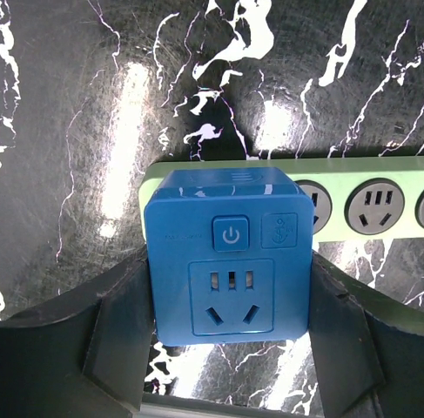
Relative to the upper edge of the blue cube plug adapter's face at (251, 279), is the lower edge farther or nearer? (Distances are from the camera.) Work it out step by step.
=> Normal (right, down, forward): x=-0.02, y=0.21, z=-0.98
Result: Farther
